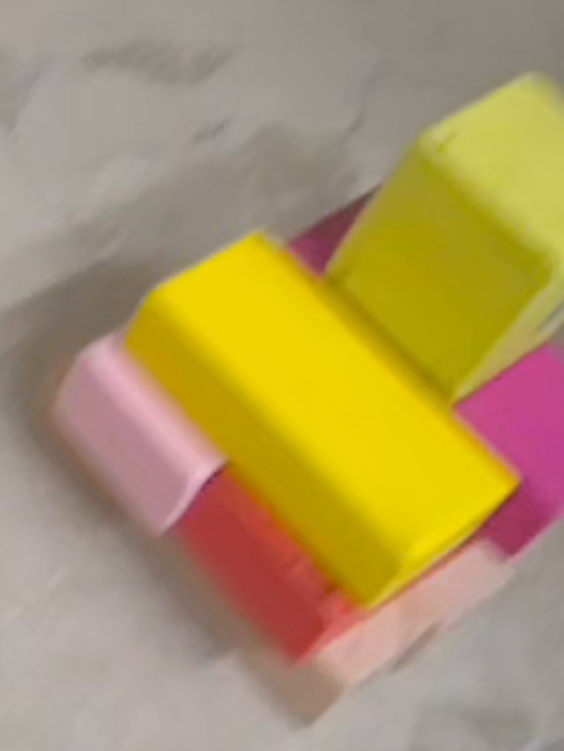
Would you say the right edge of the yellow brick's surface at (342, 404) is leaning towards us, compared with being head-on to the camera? no
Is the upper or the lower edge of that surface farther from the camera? the upper edge
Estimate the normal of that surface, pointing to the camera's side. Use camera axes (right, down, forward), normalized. (0.42, -0.63, -0.66)
